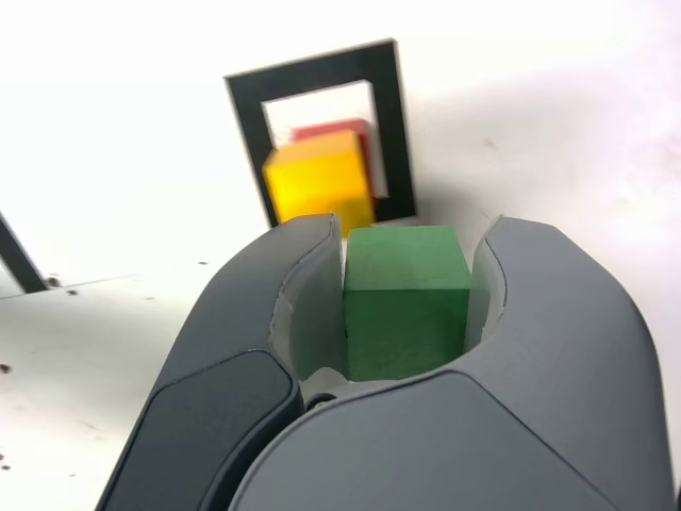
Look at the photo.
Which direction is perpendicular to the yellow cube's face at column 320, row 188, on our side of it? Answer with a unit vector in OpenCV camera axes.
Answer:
[0.00, 0.42, -0.91]
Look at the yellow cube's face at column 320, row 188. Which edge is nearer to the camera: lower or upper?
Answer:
Upper
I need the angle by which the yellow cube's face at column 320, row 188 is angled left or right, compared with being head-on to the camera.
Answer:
3° left
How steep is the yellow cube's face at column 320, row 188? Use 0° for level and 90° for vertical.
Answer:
3°
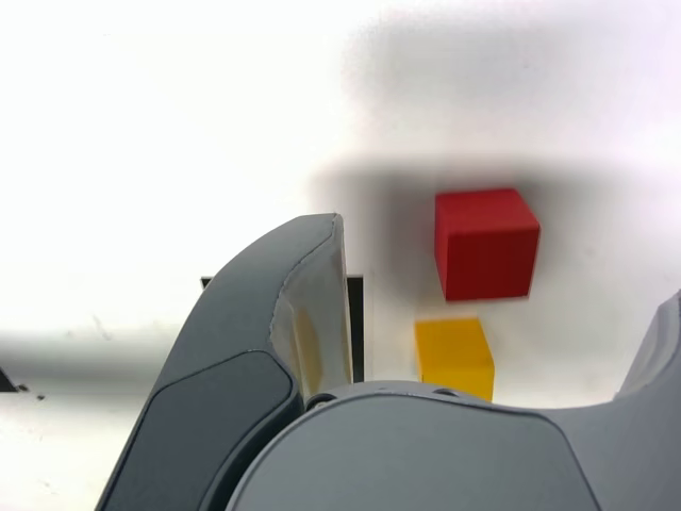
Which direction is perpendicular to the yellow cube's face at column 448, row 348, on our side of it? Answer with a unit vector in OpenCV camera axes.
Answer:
[-0.14, -0.73, -0.67]
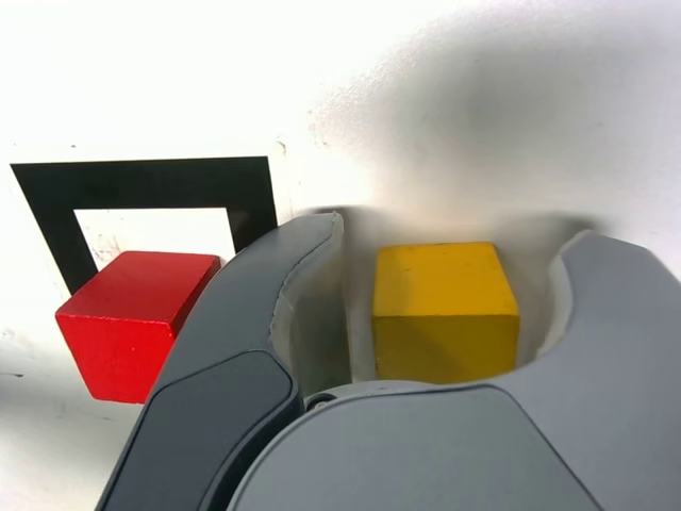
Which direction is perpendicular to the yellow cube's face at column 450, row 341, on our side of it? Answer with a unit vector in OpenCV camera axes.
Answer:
[-0.16, 0.46, -0.87]
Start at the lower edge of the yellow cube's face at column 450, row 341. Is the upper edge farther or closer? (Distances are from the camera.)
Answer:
Closer
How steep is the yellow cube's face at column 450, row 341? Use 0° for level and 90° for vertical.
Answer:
3°
